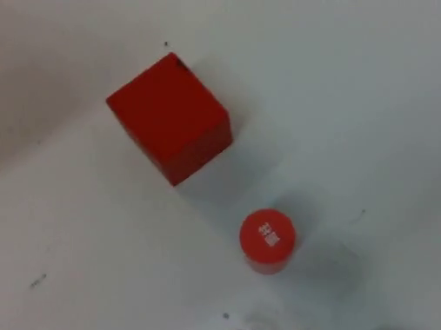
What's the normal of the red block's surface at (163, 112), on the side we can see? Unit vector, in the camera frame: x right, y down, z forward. [-0.06, -0.32, -0.95]
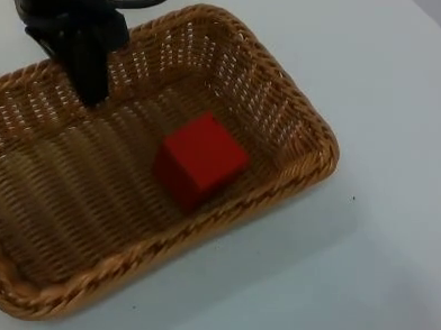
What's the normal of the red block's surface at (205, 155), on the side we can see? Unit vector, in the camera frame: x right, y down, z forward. [0.21, -0.51, -0.83]
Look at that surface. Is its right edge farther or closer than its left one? farther
